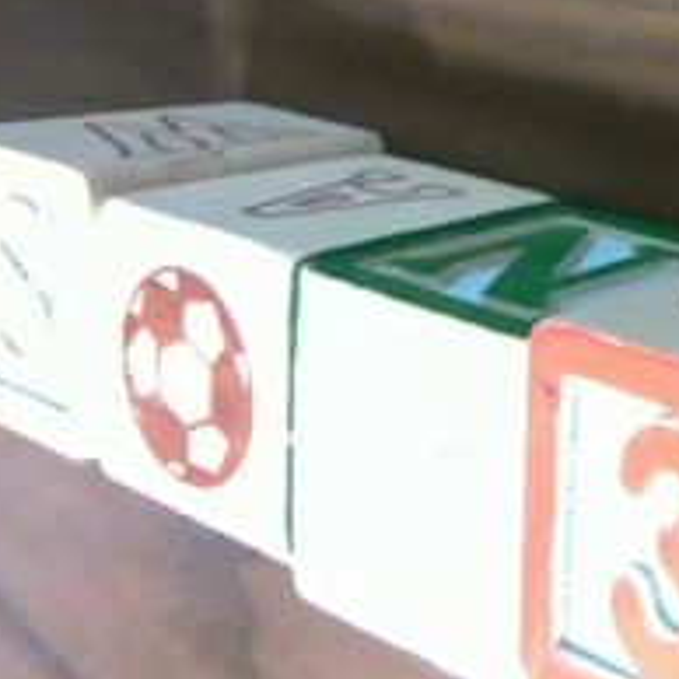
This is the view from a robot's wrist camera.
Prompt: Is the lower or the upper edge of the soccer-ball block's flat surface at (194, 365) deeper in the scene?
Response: the lower edge

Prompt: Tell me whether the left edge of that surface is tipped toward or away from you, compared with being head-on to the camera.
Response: away from me

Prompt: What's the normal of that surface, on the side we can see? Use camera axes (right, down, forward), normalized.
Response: [-0.83, 0.19, -0.52]

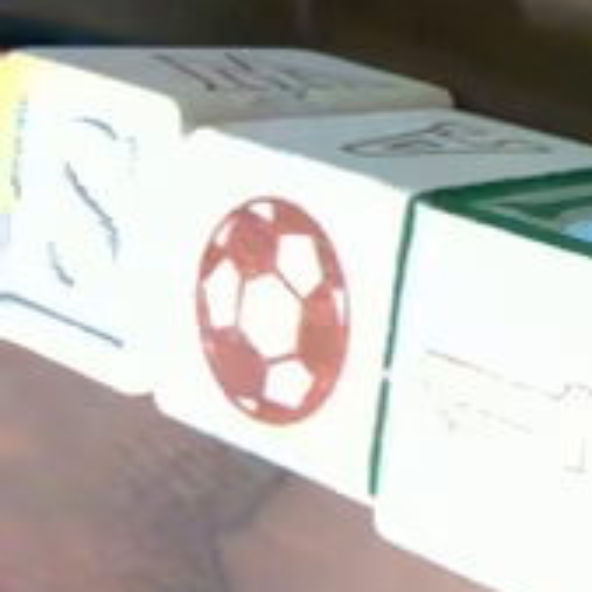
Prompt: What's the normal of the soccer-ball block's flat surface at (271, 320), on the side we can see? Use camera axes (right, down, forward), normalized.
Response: [-0.82, 0.09, -0.57]

